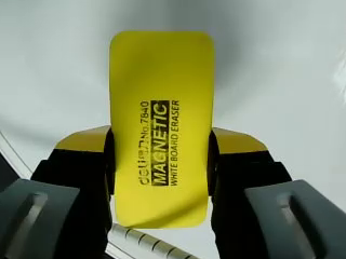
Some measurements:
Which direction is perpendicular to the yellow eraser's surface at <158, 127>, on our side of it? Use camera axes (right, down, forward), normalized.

[0.08, 0.26, -0.96]

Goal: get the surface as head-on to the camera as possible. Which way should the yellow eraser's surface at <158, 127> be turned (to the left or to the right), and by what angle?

turn it to the left by 1°

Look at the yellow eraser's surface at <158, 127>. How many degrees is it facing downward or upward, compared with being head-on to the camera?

downward by 15°

